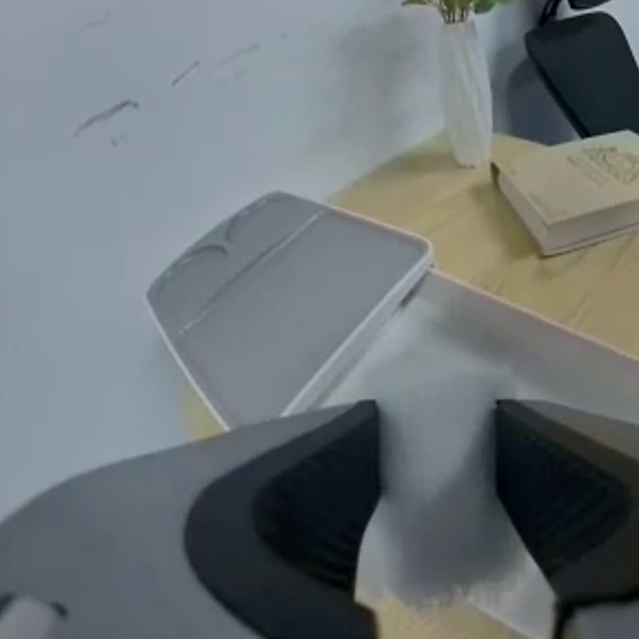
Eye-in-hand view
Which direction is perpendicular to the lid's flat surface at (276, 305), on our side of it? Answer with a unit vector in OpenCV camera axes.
x=-0.41, y=-0.55, z=-0.72
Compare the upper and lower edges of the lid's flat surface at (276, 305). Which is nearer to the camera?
Lower
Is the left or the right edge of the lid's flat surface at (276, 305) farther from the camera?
Left
